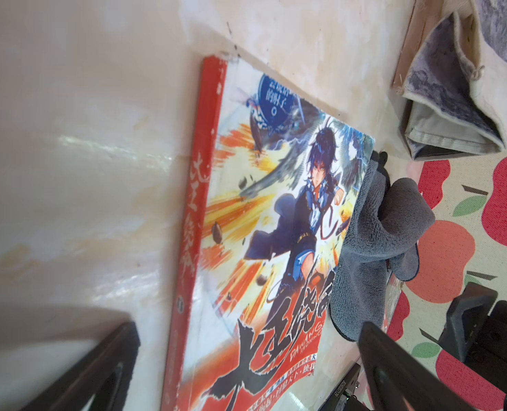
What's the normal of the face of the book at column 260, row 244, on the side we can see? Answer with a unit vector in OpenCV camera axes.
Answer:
(0.68, 0.24, -0.69)
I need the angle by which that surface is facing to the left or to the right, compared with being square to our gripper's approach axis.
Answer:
right by 42 degrees
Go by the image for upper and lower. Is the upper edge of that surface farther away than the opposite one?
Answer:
no
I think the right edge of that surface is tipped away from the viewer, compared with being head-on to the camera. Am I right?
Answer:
yes
